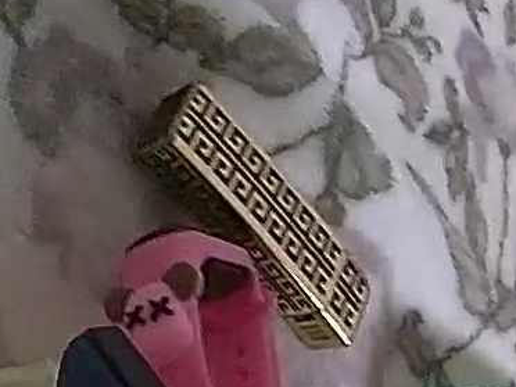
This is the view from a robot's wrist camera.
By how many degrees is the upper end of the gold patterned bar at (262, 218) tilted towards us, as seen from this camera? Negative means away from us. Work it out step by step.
Ends: upper (157, 105); lower (360, 336)
Axis, lower to upper (right, down, forward): [-0.62, -0.65, -0.44]
Result: 28

